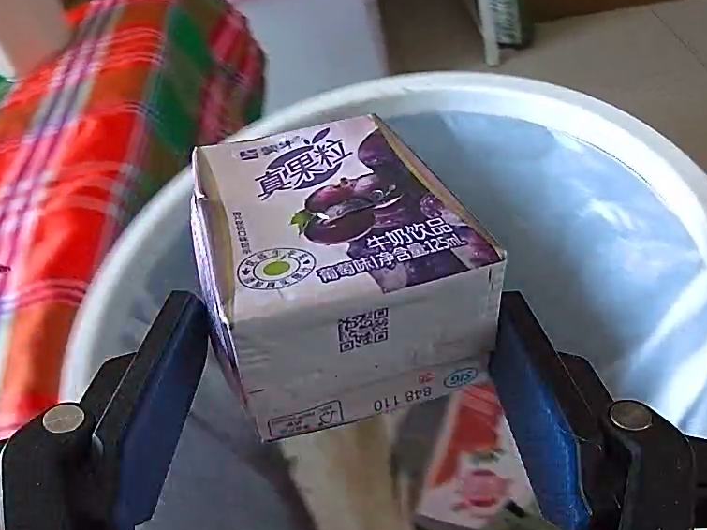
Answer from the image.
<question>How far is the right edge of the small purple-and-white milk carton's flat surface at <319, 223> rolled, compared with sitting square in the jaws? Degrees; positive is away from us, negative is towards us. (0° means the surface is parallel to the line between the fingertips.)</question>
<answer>-7</answer>
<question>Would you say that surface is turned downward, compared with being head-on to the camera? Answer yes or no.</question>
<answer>No.</answer>
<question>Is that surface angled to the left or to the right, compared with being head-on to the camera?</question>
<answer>To the left.</answer>
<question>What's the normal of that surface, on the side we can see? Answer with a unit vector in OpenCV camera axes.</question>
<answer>(-0.10, -0.76, -0.65)</answer>
